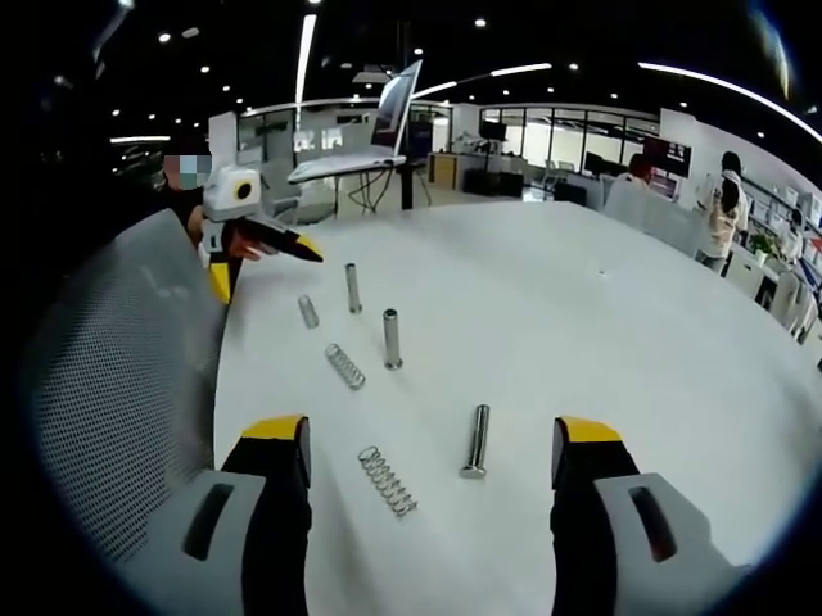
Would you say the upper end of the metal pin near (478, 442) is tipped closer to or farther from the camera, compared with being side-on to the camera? Farther from the camera.
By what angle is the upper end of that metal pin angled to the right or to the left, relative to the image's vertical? 7 degrees to the right.
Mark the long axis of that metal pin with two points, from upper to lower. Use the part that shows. (482, 404) and (473, 479)
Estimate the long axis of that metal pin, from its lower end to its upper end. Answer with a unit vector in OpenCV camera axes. x=0.27, y=-0.47, z=0.84
